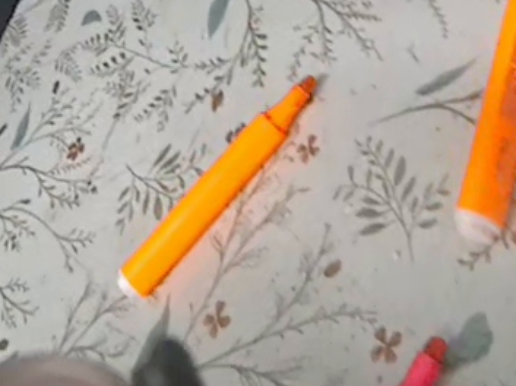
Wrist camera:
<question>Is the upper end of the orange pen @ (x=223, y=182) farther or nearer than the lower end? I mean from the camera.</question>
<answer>Nearer</answer>
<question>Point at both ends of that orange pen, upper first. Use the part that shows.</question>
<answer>(x=315, y=78) and (x=129, y=289)</answer>
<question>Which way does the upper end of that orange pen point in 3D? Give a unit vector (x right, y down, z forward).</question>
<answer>x=0.69, y=-0.71, z=-0.13</answer>
